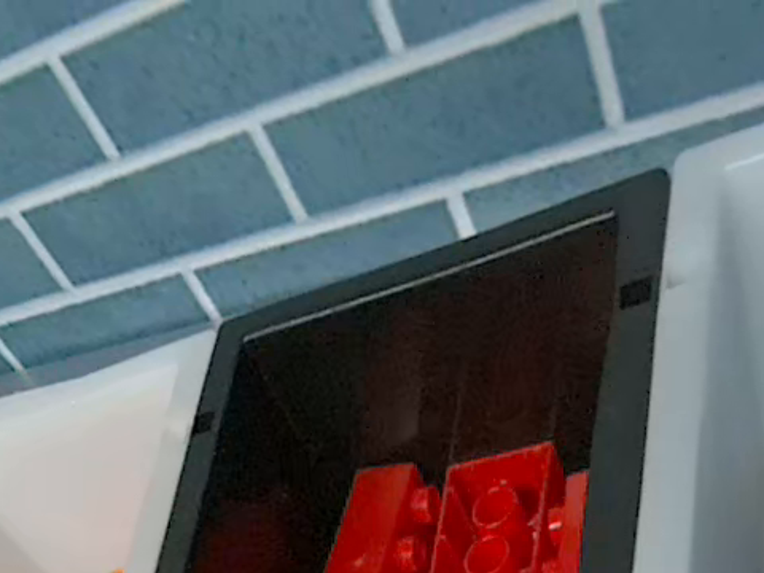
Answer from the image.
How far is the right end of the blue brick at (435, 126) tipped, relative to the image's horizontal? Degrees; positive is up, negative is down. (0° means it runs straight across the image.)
16
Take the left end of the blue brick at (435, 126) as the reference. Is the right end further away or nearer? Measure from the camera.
nearer
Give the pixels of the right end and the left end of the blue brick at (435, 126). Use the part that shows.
(600, 79) and (278, 171)
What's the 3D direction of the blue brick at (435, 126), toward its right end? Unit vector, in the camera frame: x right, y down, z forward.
(0.89, -0.15, -0.43)
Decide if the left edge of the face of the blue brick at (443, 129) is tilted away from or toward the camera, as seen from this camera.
away
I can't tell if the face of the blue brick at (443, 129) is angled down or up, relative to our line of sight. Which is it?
down
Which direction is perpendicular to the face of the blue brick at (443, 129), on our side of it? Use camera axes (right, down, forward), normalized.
(-0.23, 0.66, -0.71)
